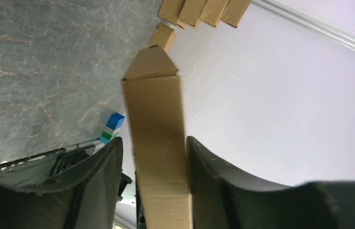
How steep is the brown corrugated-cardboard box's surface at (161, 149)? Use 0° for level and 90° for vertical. 77 degrees
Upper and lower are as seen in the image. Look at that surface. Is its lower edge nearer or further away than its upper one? Further away
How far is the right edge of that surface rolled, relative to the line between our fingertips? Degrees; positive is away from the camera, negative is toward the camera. -3
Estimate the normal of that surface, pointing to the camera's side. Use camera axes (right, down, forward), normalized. [0.05, 0.38, -0.92]
